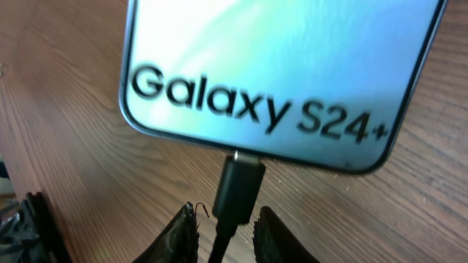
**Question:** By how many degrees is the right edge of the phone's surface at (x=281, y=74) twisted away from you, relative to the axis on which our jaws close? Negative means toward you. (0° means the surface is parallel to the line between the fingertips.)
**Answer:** 0

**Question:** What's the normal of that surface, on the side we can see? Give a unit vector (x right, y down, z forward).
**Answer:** [0.00, 0.19, -0.98]

